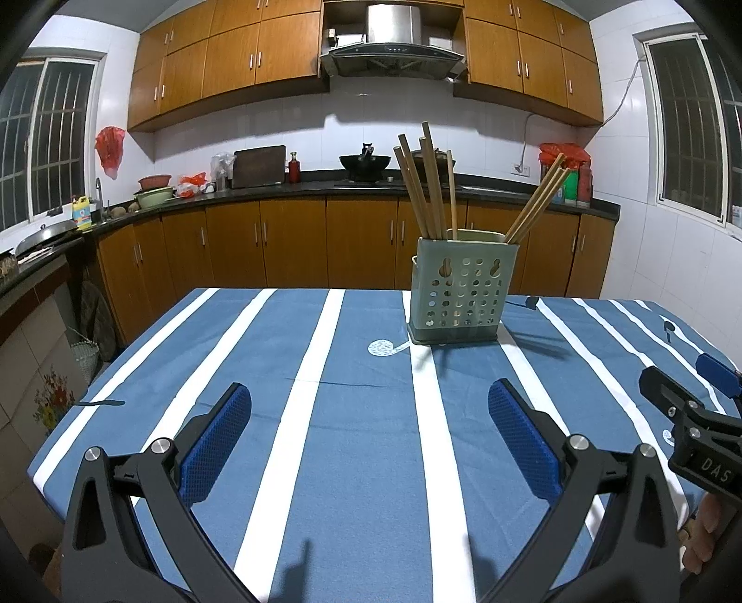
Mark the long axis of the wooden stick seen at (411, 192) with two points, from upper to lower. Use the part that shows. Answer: (396, 146) and (426, 238)
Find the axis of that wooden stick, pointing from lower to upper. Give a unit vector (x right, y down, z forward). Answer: [-0.34, -0.66, -0.67]
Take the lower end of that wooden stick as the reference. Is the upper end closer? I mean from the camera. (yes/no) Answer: Yes.
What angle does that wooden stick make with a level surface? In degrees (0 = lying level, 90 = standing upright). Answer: 61°.
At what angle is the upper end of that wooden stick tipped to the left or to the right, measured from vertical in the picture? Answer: 18° left.
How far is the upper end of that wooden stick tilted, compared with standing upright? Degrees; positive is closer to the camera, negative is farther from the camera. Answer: 23
